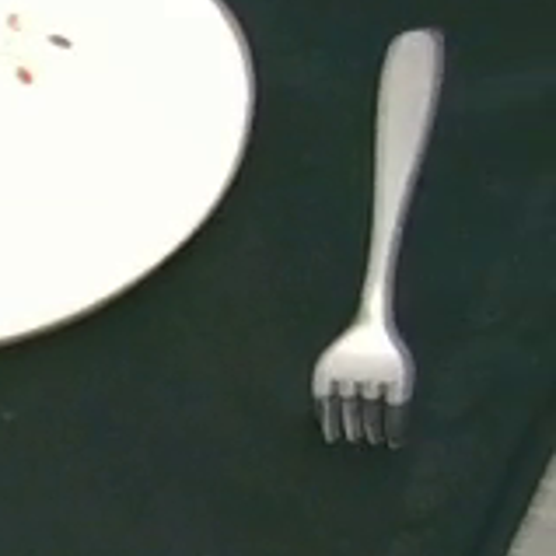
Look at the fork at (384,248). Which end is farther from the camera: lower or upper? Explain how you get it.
Ends: upper (420,30); lower (352,445)
Axis, lower to upper (right, down, forward): x=0.07, y=-0.77, z=0.63
Result: the upper end
